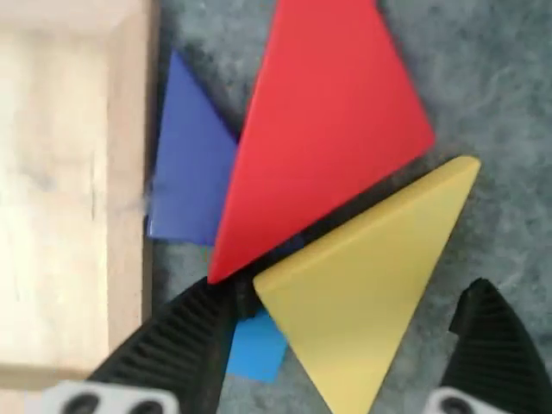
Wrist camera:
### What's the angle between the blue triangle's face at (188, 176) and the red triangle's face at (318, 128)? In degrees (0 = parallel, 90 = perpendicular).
7 degrees

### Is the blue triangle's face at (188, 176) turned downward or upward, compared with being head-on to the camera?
down

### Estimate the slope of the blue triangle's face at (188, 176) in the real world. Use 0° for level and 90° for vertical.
2 degrees

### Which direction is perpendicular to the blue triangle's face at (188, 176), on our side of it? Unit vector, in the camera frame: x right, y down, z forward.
(0.05, 0.24, -0.97)

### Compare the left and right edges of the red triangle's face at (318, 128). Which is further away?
right

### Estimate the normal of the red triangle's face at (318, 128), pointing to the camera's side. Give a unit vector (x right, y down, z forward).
(0.15, 0.29, -0.94)

